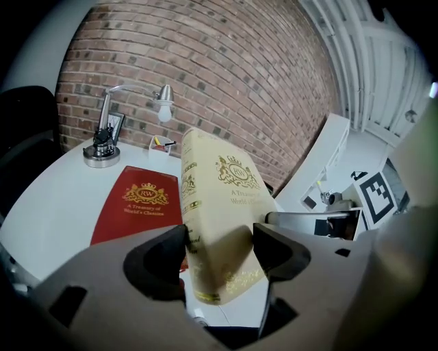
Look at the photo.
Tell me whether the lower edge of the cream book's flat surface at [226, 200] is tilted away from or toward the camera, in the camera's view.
toward
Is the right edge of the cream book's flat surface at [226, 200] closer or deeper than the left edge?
deeper
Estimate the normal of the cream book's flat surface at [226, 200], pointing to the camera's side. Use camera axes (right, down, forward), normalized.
[0.57, -0.52, -0.64]
